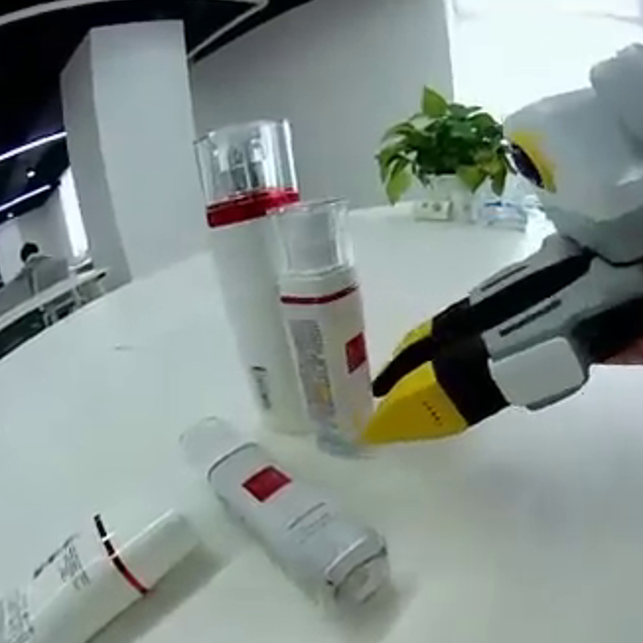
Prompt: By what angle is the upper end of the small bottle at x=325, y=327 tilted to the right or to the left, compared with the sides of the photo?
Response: 9 degrees left.

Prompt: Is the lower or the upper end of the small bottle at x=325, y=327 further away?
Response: Lower.

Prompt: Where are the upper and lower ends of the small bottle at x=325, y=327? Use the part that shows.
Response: x=308, y=202 and x=345, y=453

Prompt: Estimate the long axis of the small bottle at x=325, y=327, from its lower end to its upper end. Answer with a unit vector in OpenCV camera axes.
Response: [-0.15, -0.95, -0.27]

